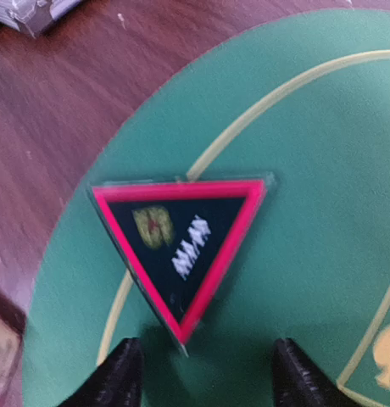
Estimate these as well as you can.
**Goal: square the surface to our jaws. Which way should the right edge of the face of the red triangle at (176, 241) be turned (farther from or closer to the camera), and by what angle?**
0°

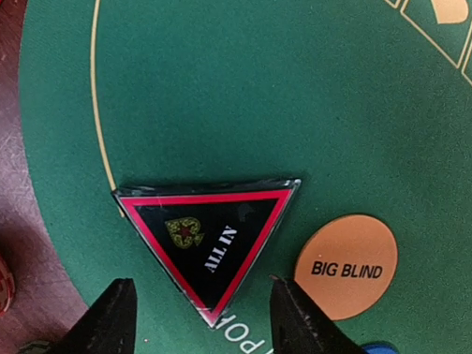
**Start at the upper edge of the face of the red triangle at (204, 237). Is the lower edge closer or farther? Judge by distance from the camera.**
Farther

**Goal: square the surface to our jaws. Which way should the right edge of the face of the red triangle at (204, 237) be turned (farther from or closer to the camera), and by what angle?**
0°

